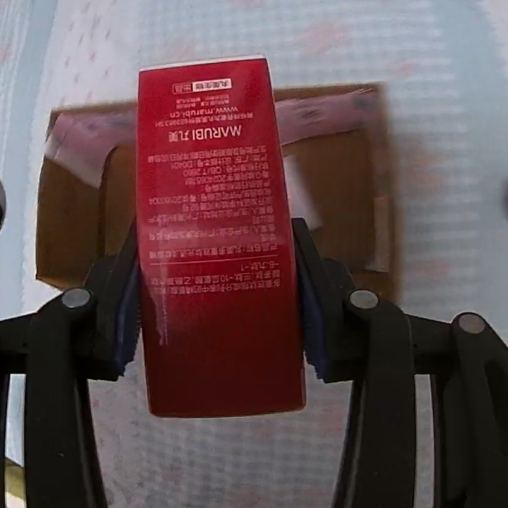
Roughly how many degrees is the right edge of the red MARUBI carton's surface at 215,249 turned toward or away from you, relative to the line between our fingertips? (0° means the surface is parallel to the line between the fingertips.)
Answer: 4° toward
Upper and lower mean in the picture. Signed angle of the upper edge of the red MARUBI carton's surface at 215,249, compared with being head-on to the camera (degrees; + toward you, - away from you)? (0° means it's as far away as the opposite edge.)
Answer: -1
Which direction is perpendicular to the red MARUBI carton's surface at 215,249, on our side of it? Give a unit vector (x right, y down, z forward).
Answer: (0.04, 0.00, -1.00)
